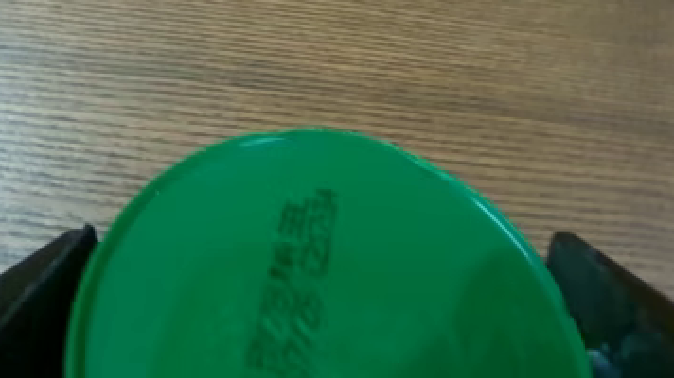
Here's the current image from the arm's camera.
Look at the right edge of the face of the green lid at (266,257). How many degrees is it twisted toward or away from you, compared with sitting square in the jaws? 19 degrees away
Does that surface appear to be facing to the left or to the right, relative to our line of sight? Right
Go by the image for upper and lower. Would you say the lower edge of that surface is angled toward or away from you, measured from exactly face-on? Toward
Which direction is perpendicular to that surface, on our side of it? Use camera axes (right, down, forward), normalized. [0.34, -0.48, -0.81]
